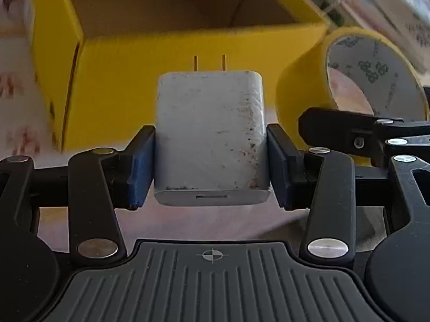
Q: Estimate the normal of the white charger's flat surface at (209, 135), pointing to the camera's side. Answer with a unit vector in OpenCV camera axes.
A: (-0.09, -0.32, -0.94)
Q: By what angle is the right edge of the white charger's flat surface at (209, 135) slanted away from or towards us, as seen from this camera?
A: towards by 6 degrees
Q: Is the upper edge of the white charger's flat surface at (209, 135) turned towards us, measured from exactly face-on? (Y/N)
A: N
